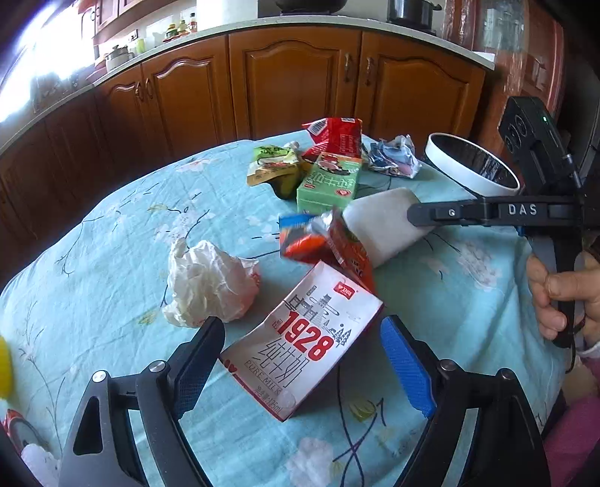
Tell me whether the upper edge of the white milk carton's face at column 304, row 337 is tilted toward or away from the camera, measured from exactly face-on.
away from the camera
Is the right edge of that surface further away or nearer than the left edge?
nearer
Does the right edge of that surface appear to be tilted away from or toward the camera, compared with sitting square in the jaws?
toward the camera
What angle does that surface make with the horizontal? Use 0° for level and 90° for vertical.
10 degrees
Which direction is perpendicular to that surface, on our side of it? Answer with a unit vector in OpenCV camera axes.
[-0.16, -0.58, -0.80]
